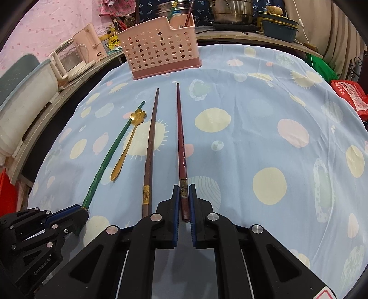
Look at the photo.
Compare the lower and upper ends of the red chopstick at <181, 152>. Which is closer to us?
lower
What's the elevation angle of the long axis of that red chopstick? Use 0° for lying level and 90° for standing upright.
2°
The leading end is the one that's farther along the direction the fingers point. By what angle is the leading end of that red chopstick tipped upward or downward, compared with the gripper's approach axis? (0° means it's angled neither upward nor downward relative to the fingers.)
up by 38°
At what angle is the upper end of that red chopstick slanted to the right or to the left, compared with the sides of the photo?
left by 4°
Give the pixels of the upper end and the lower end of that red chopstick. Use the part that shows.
<177, 83> and <186, 222>
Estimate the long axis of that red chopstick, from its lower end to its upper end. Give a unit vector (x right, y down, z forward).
[-0.06, -0.77, 0.63]
